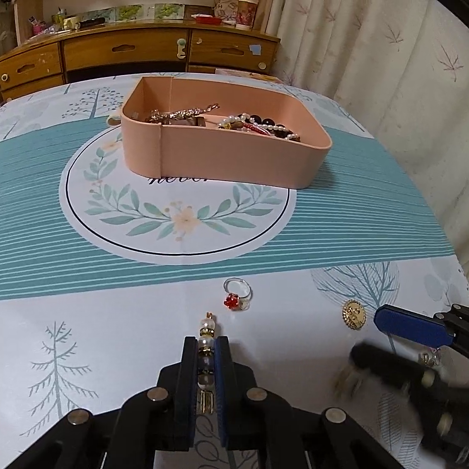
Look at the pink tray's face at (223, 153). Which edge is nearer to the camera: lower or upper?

The upper edge.

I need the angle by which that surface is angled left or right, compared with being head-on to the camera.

Right by 6 degrees.

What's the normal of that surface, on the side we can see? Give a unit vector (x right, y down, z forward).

(0.09, 0.79, -0.60)

